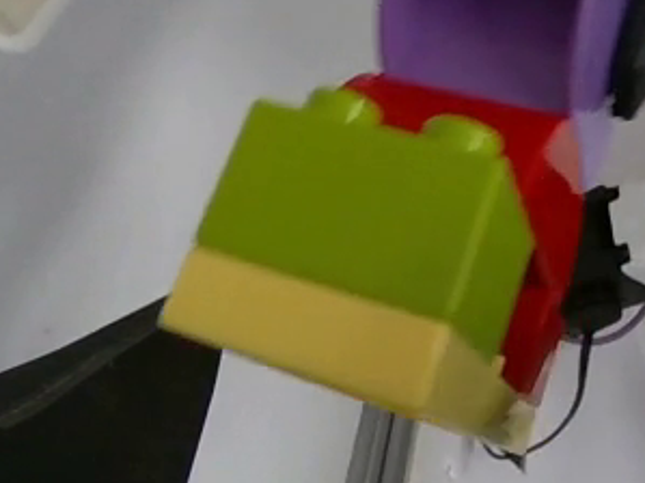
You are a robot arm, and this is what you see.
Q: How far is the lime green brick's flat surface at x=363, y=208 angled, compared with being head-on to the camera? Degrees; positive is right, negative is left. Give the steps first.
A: Normal (right, down, forward): x=-0.32, y=-0.29, z=-0.90
Result: -17
